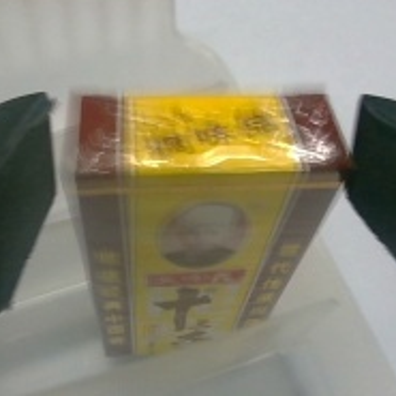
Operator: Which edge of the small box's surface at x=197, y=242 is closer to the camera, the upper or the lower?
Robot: Upper.
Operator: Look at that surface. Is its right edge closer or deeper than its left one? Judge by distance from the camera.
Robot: Deeper.
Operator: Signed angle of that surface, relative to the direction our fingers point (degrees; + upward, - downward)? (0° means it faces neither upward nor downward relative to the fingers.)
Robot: -28
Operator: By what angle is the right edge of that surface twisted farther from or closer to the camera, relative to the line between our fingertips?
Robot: Farther by 5 deg.
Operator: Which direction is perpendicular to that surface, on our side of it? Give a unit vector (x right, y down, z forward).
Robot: x=0.13, y=0.80, z=-0.59
